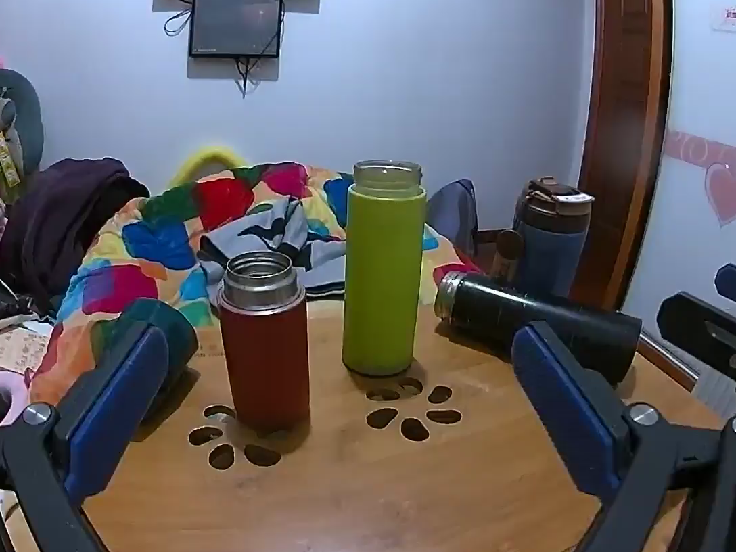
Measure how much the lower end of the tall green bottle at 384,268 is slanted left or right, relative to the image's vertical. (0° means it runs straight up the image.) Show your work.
Ends: lower 375,376; upper 390,161
Result: 4 degrees left.
